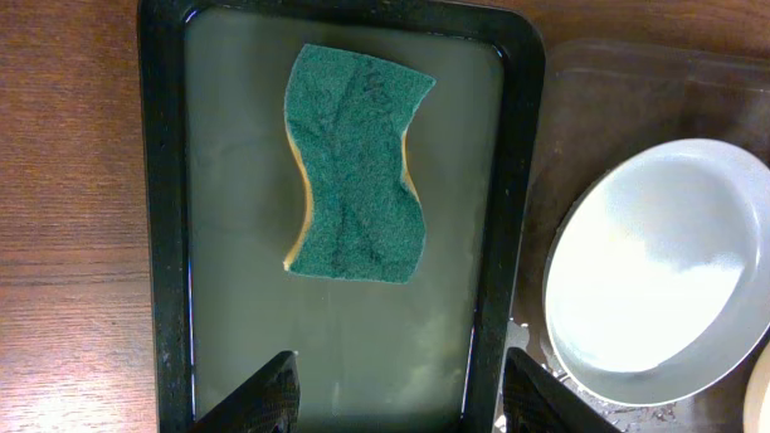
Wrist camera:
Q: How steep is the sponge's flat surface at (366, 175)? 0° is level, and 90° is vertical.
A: 2°.
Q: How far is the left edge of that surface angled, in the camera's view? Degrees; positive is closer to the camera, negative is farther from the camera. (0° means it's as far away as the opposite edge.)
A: 4
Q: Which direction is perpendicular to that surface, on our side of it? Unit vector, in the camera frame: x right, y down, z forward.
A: x=0.11, y=0.20, z=-0.97
